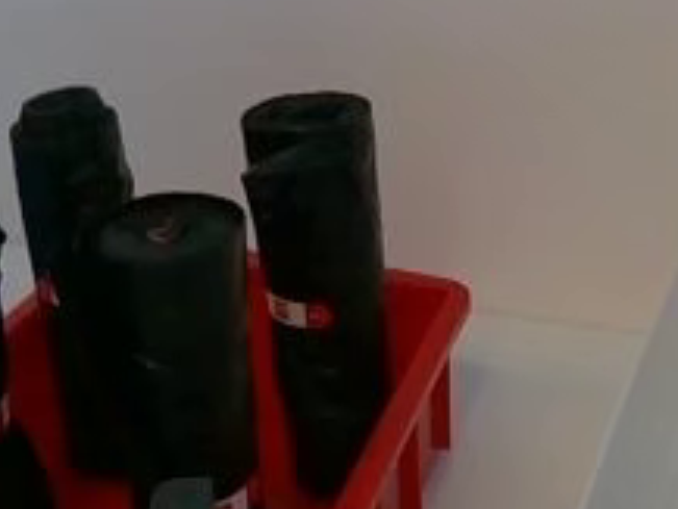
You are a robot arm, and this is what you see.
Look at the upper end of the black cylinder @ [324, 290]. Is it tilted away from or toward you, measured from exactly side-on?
toward

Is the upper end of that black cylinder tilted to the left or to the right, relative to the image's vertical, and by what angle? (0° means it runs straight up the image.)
7° left

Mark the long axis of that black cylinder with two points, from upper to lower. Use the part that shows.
[302, 94] and [348, 492]

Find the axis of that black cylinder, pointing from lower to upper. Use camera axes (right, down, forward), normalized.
x=-0.10, y=-0.88, z=-0.46

